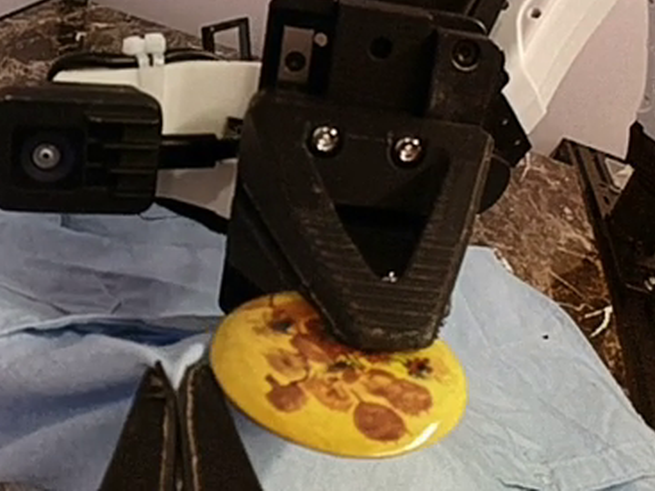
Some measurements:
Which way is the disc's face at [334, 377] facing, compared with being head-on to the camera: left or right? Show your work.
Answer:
Normal (right, down, forward): [0.19, -0.87, -0.45]
Result: right
